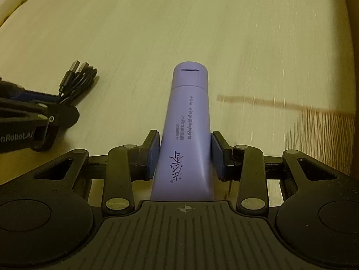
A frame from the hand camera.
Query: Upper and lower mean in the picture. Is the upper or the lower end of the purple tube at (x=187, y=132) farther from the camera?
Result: The upper end
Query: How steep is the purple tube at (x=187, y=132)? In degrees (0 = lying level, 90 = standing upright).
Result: 9 degrees
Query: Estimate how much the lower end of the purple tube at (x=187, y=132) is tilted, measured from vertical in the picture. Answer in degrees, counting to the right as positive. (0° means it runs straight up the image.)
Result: -5
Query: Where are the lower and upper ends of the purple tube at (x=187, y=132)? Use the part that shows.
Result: (x=181, y=203) and (x=192, y=61)
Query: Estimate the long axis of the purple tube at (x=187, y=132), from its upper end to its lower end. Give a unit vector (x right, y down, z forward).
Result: [-0.09, 0.84, -0.54]
